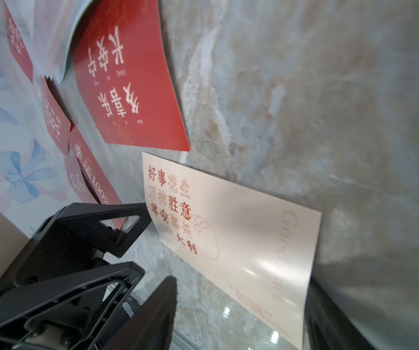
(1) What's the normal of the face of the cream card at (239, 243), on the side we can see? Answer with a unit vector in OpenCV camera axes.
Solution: (-0.72, 0.33, -0.62)
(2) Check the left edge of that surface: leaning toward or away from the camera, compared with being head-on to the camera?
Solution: away
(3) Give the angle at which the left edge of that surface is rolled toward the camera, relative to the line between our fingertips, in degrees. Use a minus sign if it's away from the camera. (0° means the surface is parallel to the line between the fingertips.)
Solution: -37
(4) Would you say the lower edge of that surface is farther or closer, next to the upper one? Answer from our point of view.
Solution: farther
